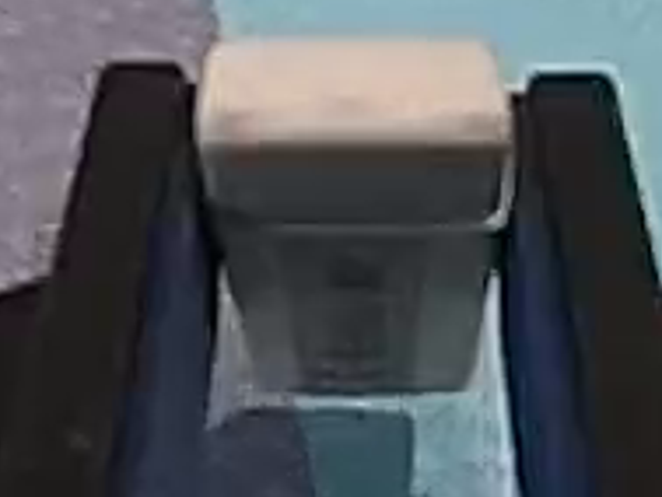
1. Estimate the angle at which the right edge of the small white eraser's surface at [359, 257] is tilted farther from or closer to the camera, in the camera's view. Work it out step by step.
Normal (right, down, forward): (0.02, 0.85, -0.53)
Result: 3° farther.
